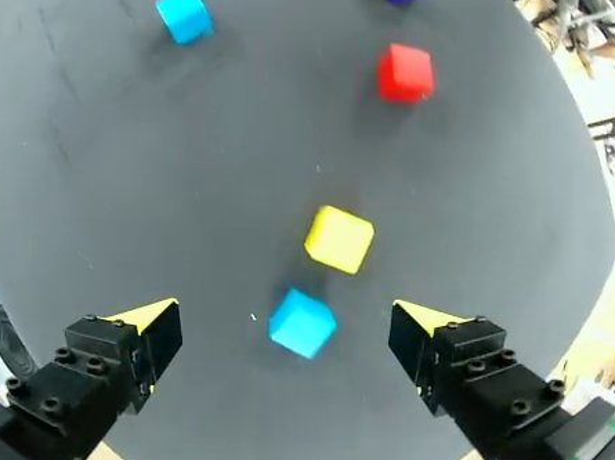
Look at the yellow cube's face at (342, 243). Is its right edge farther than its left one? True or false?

true

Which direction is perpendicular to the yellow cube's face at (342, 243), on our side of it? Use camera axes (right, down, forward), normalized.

[0.10, 0.05, -0.99]

